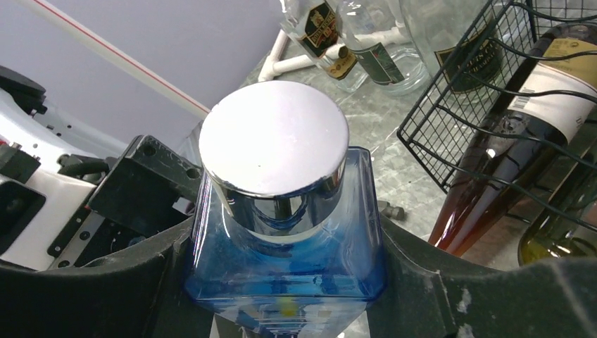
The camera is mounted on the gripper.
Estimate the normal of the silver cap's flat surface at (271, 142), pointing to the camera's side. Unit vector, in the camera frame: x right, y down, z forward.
[-0.05, -0.55, -0.84]
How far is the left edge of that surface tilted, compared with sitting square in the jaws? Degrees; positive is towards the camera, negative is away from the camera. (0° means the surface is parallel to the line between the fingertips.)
-2
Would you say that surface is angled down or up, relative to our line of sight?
up
